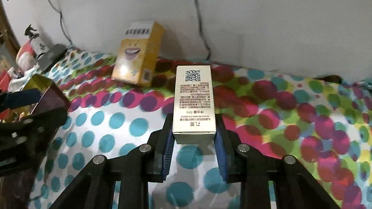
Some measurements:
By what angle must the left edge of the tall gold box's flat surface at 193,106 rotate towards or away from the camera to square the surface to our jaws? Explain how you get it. Normal (right, down, forward): x=-0.14, y=-0.50, z=-0.86
Line between the fingertips: x=1.00, y=0.01, z=-0.05
Result: turn it towards the camera by 6 degrees
